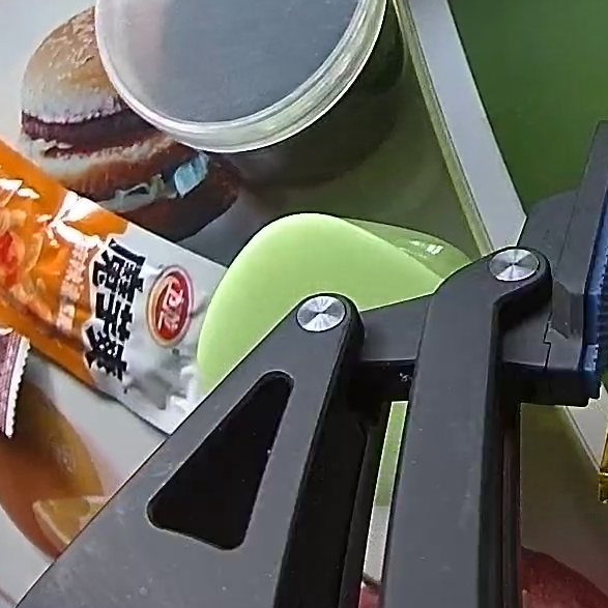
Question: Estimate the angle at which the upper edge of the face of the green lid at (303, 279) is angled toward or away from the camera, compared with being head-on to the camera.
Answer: Toward by 1 degree

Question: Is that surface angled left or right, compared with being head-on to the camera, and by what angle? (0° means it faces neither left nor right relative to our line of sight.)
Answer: Left by 11 degrees

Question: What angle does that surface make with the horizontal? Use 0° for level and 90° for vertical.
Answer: 8 degrees

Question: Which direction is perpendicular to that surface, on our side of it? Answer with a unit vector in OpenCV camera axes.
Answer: x=-0.20, y=0.06, z=-0.98

